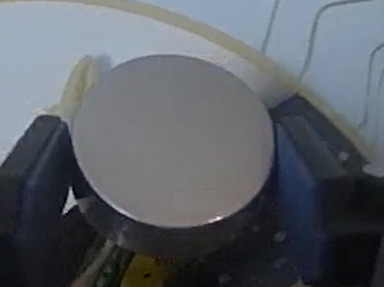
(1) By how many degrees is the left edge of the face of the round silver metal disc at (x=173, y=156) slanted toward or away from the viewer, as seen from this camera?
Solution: 5 degrees toward
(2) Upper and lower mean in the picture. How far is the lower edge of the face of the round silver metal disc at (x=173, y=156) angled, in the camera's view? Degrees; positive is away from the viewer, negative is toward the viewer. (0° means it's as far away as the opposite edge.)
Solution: -23
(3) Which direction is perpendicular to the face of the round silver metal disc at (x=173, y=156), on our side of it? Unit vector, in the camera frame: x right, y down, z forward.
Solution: x=0.09, y=-0.41, z=-0.91
